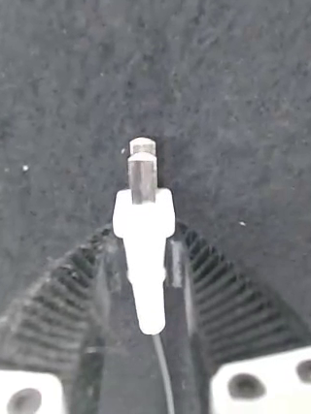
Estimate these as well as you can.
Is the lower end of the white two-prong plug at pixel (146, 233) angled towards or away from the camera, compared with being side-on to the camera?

Away

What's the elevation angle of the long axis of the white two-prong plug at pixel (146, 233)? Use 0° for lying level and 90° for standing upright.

1°

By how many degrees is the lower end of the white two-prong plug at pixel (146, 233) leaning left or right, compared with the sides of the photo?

2° right

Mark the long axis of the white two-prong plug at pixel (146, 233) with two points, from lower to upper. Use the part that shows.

(150, 336) and (142, 137)

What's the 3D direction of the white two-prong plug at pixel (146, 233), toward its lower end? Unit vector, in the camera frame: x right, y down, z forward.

[0.03, 0.92, 0.38]

